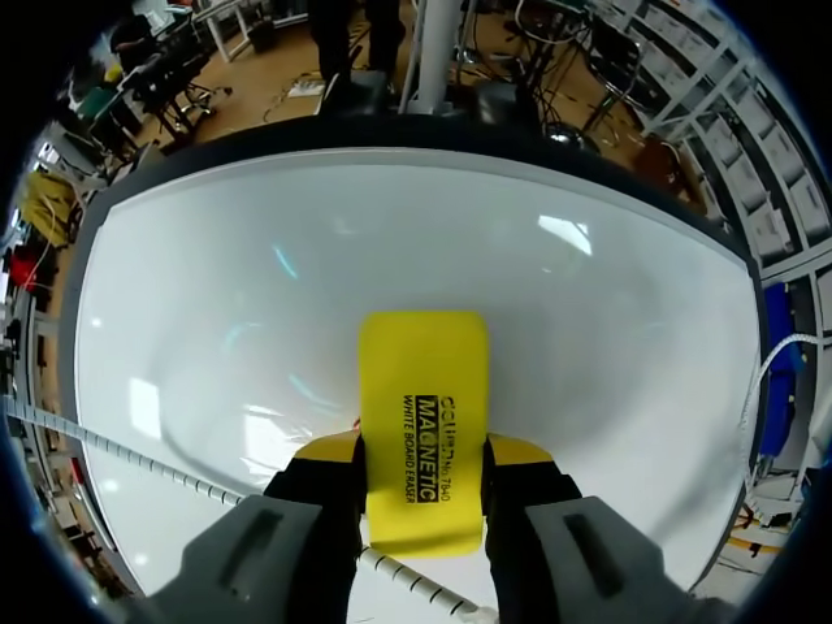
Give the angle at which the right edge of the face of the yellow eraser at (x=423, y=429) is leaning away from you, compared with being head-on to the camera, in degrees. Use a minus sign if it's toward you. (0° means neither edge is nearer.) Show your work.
Normal (right, down, forward): (0.01, -0.19, -0.98)
Result: 2
